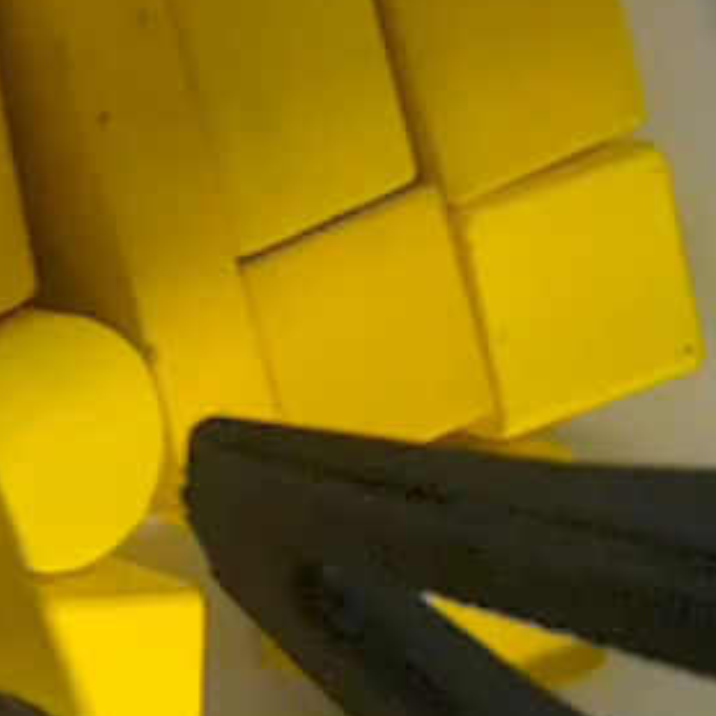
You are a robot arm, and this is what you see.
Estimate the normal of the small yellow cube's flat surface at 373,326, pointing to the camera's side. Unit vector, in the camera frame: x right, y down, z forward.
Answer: x=0.64, y=0.06, z=-0.76
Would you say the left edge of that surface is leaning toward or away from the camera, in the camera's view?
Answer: Toward.
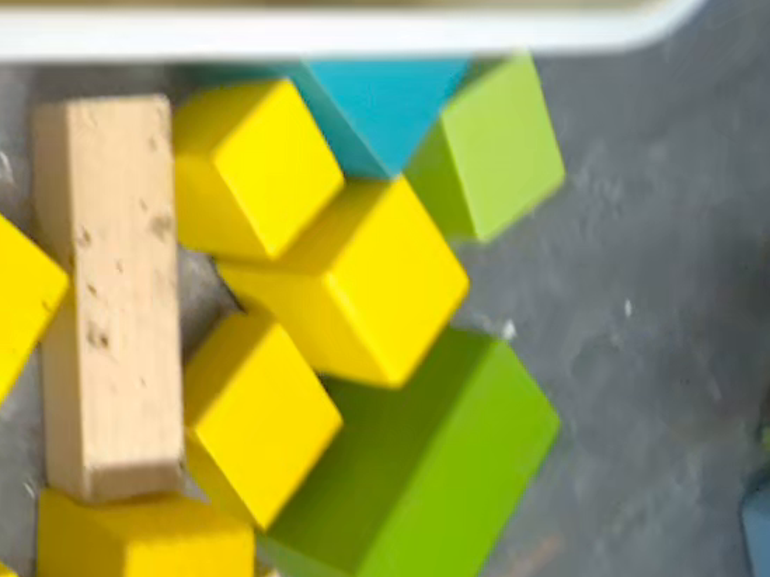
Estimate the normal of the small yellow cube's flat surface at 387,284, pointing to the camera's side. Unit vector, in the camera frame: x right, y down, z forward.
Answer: x=0.78, y=0.08, z=-0.62
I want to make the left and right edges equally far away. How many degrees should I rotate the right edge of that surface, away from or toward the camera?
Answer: Turn it 51 deg toward the camera.
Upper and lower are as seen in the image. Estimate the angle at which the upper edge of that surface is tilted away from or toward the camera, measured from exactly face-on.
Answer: 7 deg toward.
